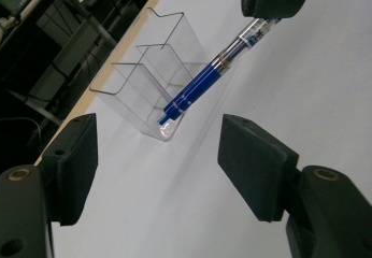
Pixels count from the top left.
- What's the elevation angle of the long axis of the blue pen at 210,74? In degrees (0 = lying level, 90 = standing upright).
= 9°
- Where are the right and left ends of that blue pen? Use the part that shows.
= 272,13 and 159,124
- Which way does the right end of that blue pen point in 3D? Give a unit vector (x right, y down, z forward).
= (0.72, -0.67, -0.18)
